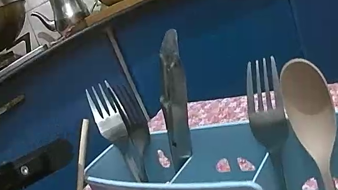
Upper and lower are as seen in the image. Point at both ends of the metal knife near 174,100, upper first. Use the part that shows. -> 168,29 and 183,171
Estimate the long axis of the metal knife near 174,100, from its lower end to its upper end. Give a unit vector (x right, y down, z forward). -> (-0.11, -0.97, -0.23)
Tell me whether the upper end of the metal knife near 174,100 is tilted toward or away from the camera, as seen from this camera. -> Toward the camera.
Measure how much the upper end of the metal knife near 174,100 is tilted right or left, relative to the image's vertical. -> Left by 6 degrees.
